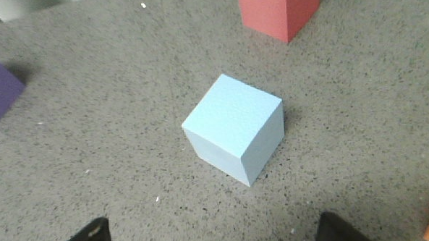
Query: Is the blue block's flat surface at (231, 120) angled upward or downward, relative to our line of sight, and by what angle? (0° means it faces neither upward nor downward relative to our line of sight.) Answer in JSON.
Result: {"direction": "up", "degrees": 32}
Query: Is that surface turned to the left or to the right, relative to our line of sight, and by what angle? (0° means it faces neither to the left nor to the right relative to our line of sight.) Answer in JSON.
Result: {"direction": "left", "degrees": 12}
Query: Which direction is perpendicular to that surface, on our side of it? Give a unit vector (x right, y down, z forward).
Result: x=-0.22, y=-0.52, z=-0.83
